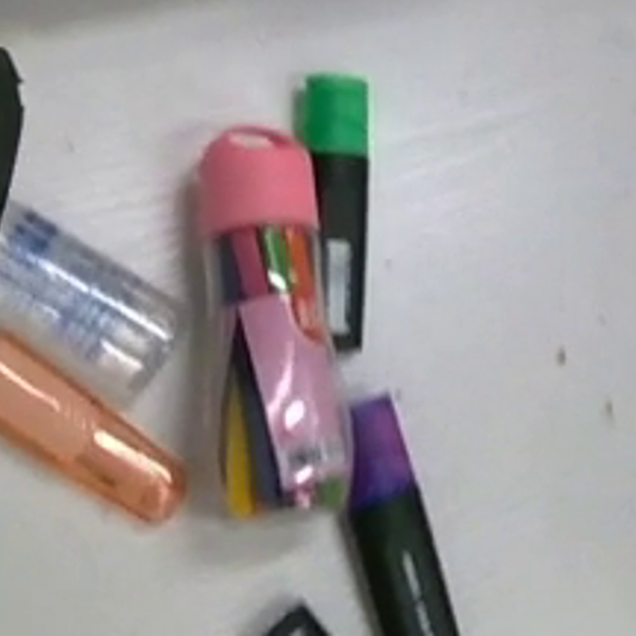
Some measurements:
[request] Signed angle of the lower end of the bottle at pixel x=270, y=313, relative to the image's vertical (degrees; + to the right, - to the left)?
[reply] 5
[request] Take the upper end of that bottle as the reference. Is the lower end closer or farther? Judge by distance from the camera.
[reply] closer
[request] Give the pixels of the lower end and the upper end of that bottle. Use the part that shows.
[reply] x=289, y=519 and x=253, y=125
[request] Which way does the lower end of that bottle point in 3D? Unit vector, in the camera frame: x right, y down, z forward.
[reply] [0.12, 0.97, -0.21]
